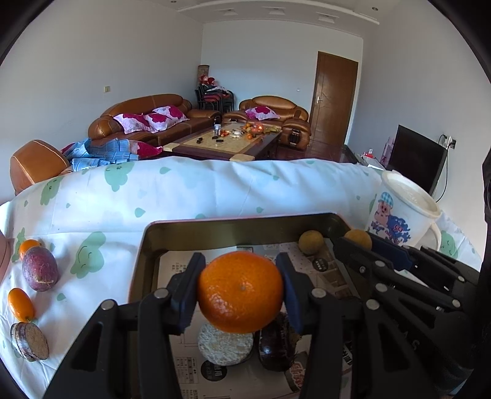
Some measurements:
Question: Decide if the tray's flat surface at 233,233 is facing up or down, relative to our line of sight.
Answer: down

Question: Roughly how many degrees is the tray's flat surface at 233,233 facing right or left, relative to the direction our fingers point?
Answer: 11 degrees right

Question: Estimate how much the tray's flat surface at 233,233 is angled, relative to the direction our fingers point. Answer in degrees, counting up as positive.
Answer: -28

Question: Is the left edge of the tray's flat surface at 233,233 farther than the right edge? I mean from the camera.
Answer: nope

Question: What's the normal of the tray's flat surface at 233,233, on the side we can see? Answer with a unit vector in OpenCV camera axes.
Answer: x=0.19, y=0.64, z=-0.75

